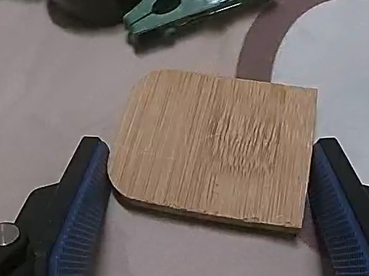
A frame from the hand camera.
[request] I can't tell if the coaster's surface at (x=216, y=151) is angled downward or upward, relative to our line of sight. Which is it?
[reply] up
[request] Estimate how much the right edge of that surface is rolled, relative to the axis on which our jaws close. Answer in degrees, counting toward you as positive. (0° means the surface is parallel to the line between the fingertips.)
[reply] 5
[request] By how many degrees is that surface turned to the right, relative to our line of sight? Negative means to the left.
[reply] -5
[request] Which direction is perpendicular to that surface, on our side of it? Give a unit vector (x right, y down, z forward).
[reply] x=-0.14, y=-0.38, z=-0.92
